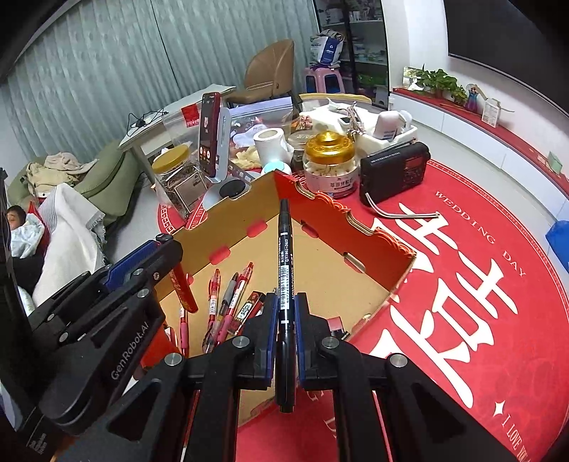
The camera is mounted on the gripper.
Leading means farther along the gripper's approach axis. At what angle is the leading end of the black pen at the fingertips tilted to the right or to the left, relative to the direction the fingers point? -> 1° left
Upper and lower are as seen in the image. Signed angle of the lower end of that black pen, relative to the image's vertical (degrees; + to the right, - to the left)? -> 1
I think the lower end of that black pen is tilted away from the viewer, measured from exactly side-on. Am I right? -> no
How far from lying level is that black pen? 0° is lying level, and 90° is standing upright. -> 0°
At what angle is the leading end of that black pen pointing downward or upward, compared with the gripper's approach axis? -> 36° up
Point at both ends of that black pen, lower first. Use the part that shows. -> (287, 412) and (285, 199)
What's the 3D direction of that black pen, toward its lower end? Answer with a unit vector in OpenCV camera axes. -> (0.00, 0.74, -0.68)
